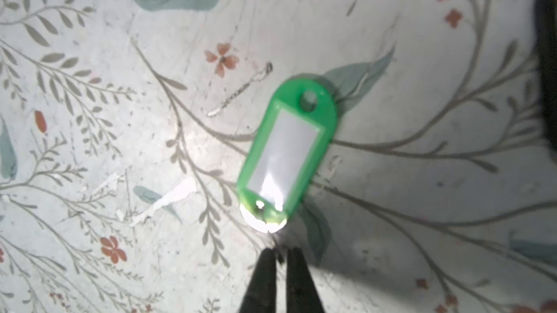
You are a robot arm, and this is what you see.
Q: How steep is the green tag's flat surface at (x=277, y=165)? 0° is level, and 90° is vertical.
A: 3 degrees
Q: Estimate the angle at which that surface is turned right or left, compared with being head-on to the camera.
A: 20 degrees left
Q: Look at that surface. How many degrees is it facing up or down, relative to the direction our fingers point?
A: 14 degrees up
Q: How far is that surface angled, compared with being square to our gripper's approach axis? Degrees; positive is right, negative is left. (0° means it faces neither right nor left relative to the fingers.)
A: -19
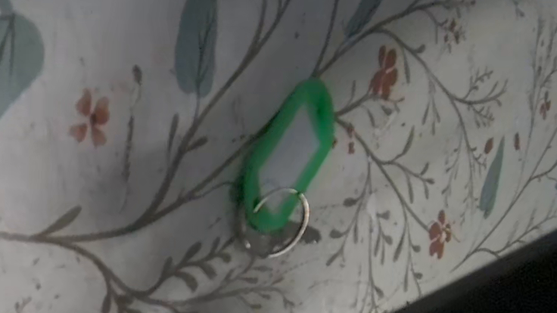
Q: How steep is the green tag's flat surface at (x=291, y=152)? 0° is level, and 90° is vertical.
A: 3 degrees
